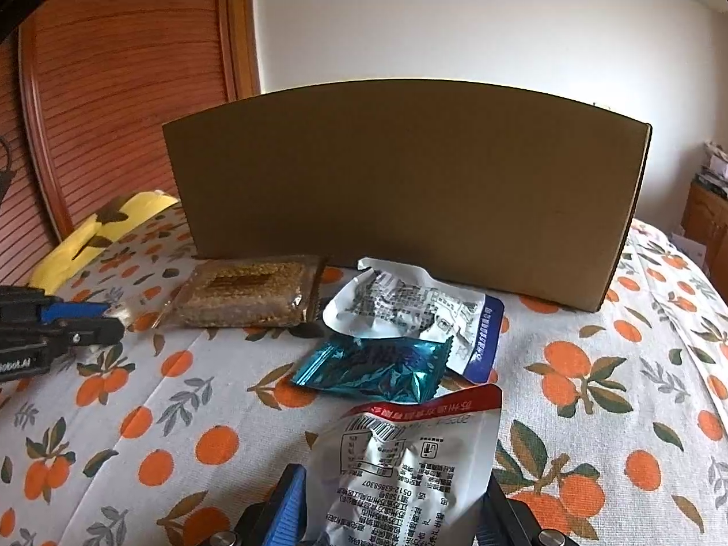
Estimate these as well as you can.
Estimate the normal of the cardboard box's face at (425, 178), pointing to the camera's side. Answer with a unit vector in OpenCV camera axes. (-0.33, 0.52, -0.78)
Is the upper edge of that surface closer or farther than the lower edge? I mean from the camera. closer
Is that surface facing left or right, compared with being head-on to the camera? left
